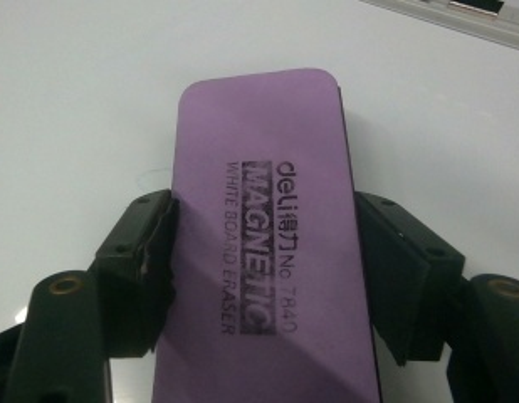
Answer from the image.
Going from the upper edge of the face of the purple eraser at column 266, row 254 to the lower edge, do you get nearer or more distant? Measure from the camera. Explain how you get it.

Normal (right, down, forward): [-0.08, -0.34, -0.94]
Result: Nearer.

